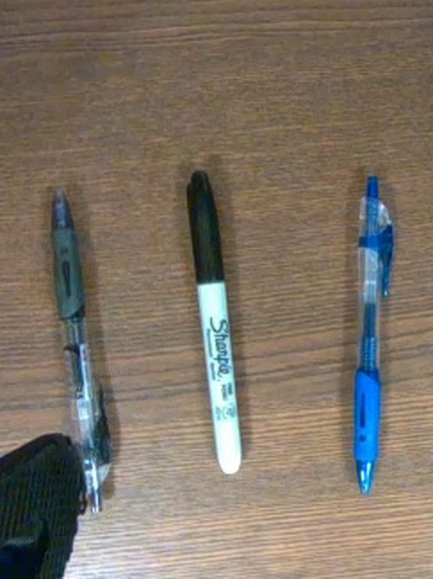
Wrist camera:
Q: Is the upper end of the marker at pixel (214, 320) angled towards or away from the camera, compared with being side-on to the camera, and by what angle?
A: towards the camera by 4°
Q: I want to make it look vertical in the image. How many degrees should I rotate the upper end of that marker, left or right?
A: turn it right by 6°
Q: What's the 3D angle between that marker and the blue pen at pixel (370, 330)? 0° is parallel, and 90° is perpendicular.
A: 10°
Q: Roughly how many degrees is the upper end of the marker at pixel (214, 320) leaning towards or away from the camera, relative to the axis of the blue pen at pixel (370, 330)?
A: towards the camera by 1°
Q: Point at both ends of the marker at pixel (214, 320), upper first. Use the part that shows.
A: (198, 171) and (232, 473)
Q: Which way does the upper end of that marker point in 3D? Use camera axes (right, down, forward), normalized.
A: x=-0.11, y=-0.99, z=-0.01
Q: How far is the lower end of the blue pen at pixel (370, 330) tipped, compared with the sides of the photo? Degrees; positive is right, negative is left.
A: -3
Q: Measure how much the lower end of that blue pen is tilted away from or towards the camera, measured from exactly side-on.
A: away from the camera by 3°
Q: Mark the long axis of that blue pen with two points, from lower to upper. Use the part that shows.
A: (362, 492) and (377, 177)
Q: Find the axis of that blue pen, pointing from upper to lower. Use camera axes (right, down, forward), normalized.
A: x=-0.06, y=1.00, z=-0.01
